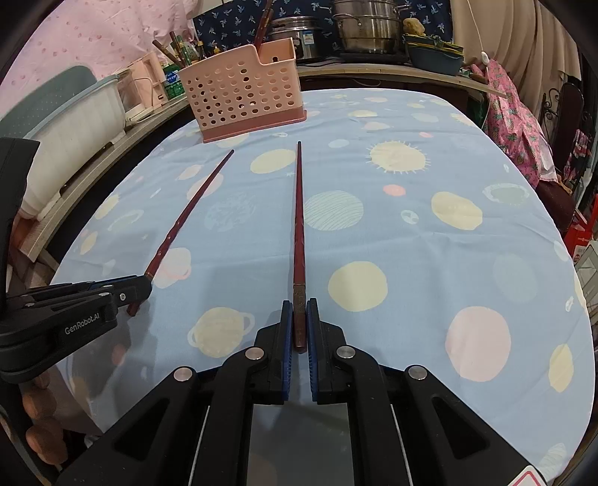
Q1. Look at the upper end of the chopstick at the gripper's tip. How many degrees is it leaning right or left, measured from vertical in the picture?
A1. 0 deg

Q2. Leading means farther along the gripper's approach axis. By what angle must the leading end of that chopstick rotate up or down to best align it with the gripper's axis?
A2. Turn it down by 35 deg

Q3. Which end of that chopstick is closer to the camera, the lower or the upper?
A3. Lower

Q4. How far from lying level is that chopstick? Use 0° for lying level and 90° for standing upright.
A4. 1 deg

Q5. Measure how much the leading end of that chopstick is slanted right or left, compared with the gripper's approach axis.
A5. 0 deg

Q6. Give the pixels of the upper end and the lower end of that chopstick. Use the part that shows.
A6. (299, 141) and (299, 353)

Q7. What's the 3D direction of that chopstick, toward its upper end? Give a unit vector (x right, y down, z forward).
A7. (0.00, -0.74, 0.67)

